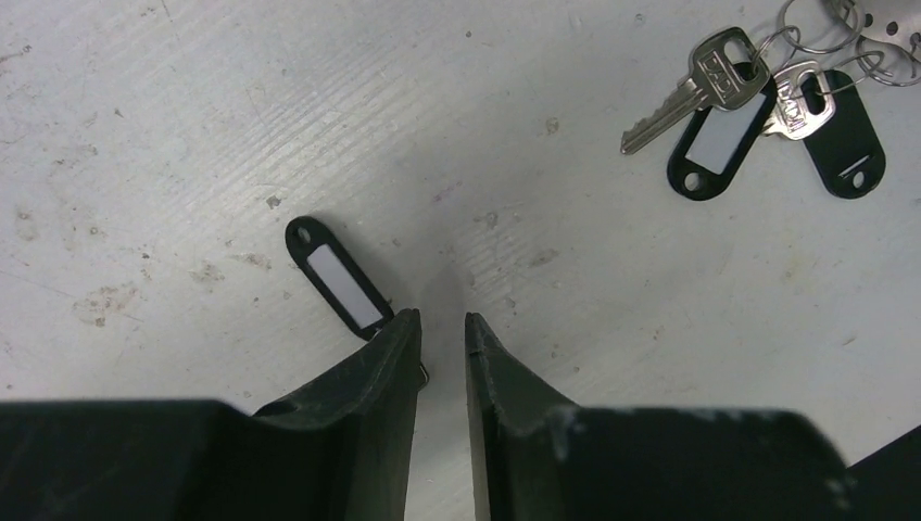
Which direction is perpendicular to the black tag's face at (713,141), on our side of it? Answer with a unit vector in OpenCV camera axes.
(0.03, 0.16, -0.99)

